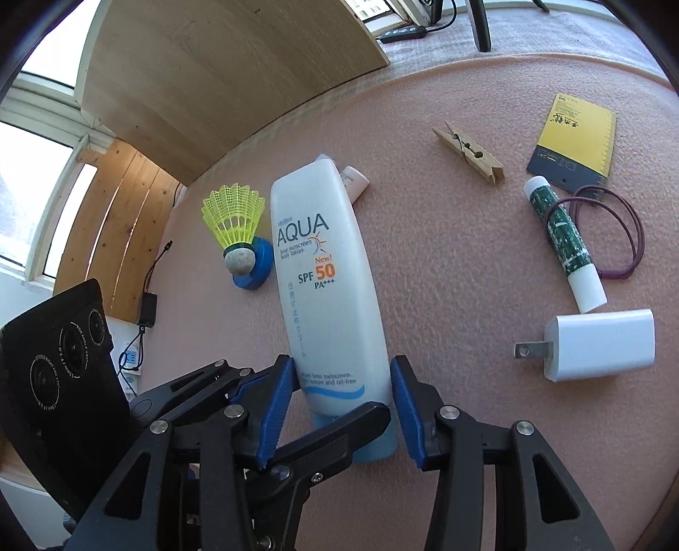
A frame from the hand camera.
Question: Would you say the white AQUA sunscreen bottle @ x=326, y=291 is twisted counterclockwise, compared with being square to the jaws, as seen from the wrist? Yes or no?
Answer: yes

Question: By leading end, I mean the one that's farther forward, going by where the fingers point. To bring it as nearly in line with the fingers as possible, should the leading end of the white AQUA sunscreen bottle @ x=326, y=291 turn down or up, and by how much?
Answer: turn it 73° down

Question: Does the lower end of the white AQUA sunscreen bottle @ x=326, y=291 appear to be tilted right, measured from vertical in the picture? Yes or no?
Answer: yes

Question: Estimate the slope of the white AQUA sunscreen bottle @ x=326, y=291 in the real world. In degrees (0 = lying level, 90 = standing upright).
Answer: 18°

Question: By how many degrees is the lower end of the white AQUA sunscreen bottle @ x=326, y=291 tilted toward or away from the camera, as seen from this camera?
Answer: 5° toward the camera

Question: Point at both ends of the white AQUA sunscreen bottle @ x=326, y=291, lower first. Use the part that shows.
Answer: x=352, y=420 and x=302, y=162

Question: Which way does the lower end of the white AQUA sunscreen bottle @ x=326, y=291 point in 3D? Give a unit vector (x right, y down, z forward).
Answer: [0.19, 0.97, -0.11]

